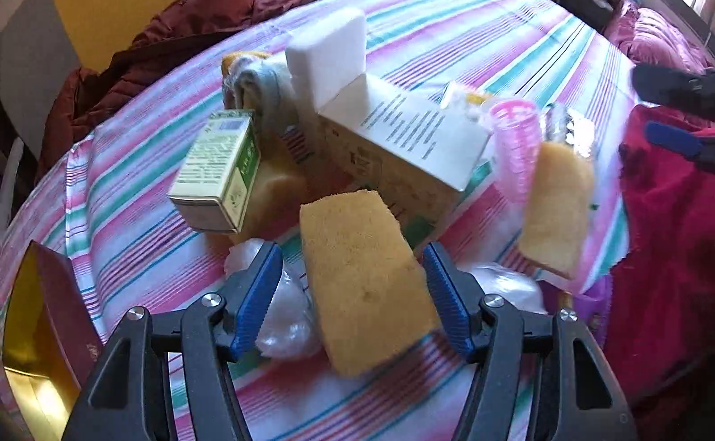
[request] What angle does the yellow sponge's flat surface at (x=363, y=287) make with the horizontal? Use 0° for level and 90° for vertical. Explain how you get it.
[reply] Normal (right, down, forward): [-0.02, -0.39, -0.92]
Up: [-0.03, -0.37, -0.93]
Result: 1 degree.
